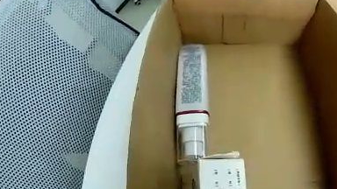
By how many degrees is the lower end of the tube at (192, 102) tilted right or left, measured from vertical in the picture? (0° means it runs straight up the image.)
Left by 2°
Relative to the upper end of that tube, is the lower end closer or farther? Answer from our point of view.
Closer
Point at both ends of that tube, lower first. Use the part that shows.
(190, 159) and (195, 44)
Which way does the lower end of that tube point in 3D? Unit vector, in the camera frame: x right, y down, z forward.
[-0.08, 0.89, -0.45]
